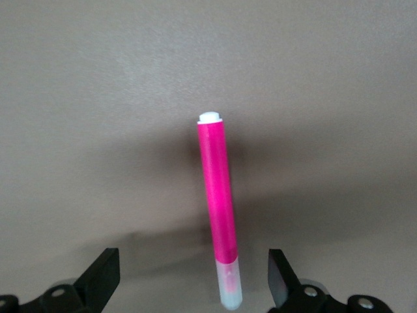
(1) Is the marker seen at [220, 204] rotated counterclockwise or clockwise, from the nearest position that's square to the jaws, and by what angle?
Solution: 6° counterclockwise
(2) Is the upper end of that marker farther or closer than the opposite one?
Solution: Closer
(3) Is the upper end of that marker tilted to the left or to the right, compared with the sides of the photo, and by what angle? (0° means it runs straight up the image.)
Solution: 7° to the left
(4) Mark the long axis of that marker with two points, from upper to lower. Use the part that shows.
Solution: [209, 112] and [232, 310]
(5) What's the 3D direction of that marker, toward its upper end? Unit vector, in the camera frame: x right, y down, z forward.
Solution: [-0.12, -0.97, -0.23]
